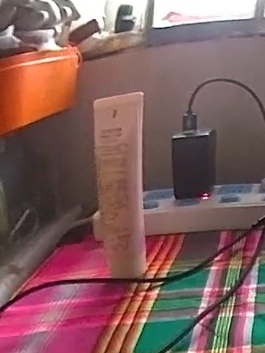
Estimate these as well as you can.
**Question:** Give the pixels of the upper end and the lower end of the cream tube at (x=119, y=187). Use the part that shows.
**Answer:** (x=120, y=94) and (x=126, y=280)

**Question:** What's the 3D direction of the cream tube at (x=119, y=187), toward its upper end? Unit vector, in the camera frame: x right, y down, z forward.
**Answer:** [-0.09, -0.99, -0.13]

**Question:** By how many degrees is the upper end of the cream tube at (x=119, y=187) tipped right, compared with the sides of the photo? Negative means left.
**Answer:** -2

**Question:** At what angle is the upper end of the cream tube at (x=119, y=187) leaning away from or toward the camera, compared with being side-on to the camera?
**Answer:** 9° toward the camera

